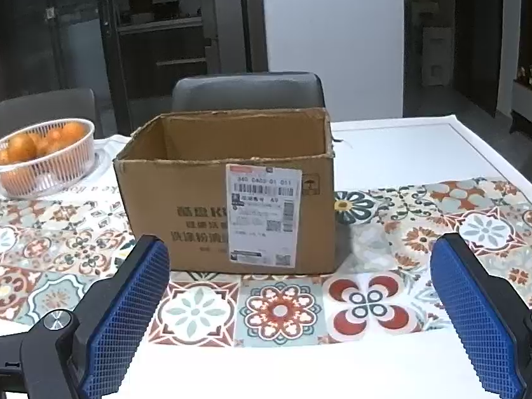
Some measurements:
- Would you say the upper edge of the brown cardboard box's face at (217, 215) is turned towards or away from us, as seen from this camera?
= towards
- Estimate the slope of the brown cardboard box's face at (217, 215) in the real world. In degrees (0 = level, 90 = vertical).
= 90 degrees
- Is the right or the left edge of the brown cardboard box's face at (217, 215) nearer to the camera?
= right
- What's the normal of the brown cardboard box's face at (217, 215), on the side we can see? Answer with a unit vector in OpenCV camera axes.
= (-0.11, 0.54, -0.83)
